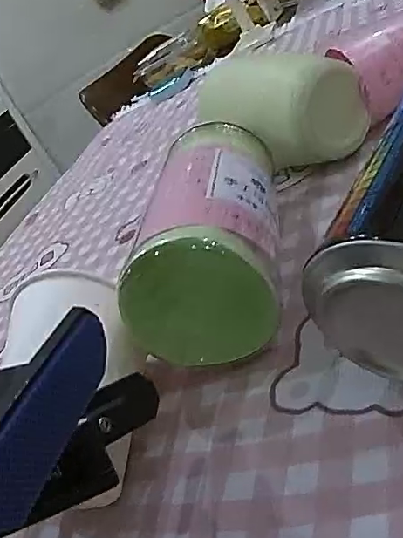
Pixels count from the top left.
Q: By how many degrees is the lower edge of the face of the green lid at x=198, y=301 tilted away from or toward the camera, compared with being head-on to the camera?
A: away by 34 degrees
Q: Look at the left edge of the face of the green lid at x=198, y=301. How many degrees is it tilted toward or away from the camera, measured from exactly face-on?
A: away by 7 degrees
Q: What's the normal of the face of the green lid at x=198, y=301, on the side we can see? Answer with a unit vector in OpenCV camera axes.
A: [-0.10, 0.51, -0.85]
